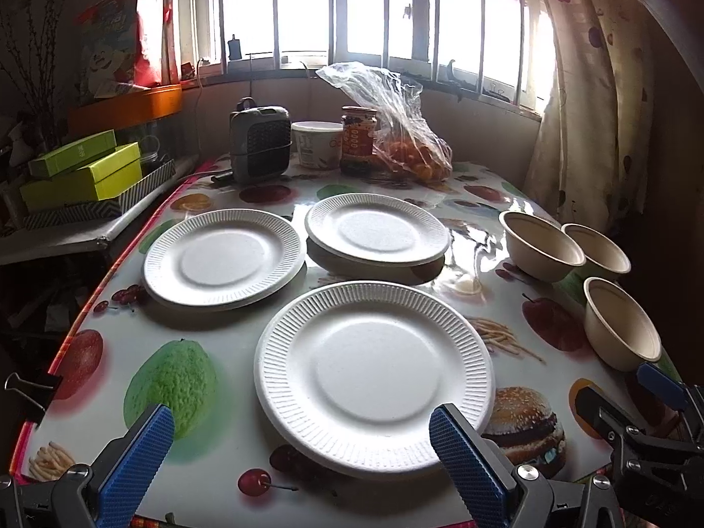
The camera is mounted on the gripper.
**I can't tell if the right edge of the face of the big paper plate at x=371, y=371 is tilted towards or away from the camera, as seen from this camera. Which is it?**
Away from the camera

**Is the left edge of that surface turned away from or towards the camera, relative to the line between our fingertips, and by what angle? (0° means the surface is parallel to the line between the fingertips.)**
Away from the camera by 2°

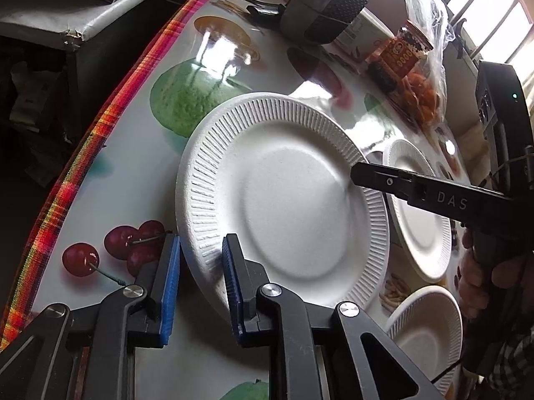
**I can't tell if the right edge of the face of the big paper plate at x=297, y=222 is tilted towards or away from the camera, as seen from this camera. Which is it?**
Away from the camera

